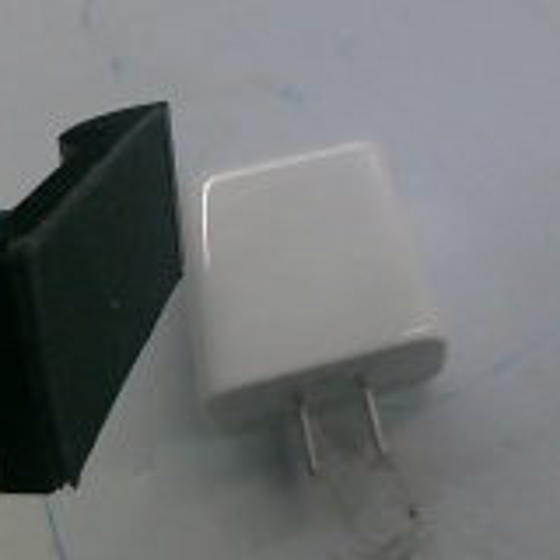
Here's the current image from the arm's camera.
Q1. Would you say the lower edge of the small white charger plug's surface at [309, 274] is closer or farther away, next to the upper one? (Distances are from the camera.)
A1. closer

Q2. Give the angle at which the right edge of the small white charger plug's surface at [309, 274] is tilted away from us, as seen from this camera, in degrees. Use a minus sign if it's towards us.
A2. -4

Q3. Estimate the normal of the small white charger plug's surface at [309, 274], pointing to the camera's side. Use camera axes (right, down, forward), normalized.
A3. (-0.09, -0.45, -0.89)

